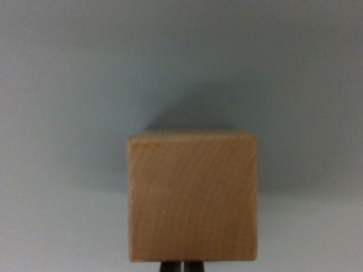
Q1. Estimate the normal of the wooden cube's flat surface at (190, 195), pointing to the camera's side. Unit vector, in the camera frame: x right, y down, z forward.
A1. x=-0.05, y=0.10, z=-0.99

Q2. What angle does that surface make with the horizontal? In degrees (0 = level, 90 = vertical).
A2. 3 degrees

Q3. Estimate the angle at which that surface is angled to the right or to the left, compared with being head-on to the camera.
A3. to the left by 1 degree

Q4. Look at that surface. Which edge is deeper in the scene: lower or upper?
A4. the lower edge

